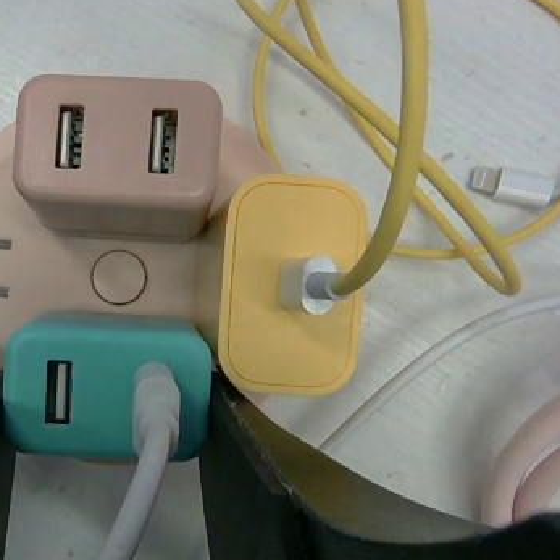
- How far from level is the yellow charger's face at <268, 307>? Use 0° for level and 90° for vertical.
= 6 deg
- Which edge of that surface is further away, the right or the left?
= the right edge
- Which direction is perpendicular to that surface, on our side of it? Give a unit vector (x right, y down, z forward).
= (0.23, -0.02, -0.97)
